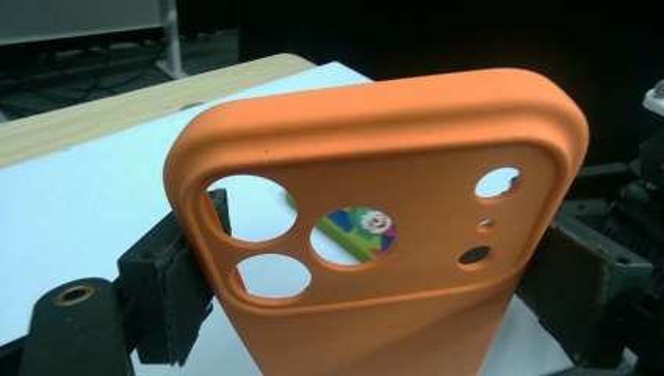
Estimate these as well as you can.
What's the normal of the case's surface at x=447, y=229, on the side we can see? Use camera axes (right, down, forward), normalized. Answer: (0.05, 0.61, -0.79)
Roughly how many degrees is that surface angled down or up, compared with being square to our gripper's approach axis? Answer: down by 20°
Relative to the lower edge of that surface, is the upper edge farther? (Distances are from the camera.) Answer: no
